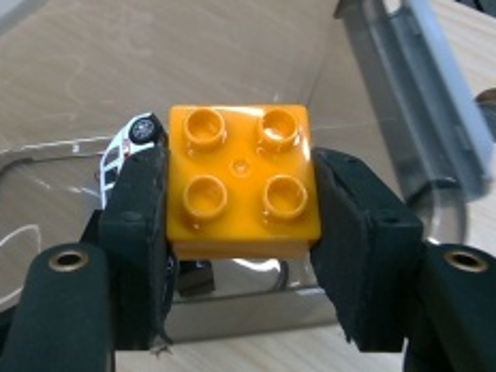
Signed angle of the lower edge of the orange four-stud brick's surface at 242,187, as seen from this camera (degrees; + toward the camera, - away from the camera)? 23
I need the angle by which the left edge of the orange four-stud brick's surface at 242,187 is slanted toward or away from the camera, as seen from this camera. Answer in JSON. {"direction": "toward", "degrees": 3}
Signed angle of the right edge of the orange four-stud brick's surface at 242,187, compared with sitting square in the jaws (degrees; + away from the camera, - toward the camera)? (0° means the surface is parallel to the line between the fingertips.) -3
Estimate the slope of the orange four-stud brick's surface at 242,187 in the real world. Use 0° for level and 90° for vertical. 3°
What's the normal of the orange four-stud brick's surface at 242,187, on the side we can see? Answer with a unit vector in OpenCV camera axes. [0.05, -0.39, -0.92]
